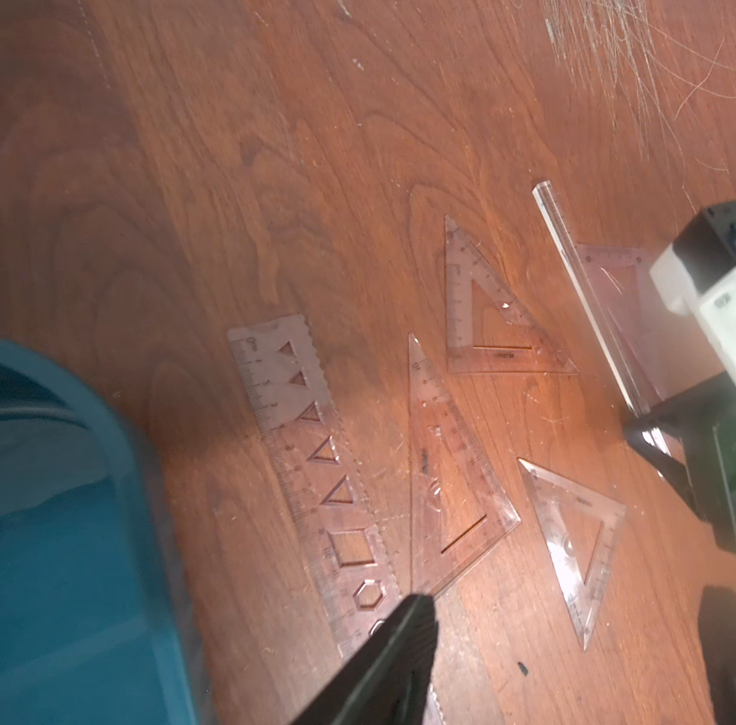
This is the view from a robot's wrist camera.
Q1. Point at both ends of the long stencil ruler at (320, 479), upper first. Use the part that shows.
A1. (266, 320) and (375, 640)

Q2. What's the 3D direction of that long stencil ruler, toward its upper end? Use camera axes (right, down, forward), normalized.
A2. (-0.30, -0.95, 0.11)

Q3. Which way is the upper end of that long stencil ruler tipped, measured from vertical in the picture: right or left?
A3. Left.

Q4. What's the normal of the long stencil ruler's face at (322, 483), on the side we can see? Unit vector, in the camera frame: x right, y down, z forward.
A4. (0.04, -0.13, -0.99)

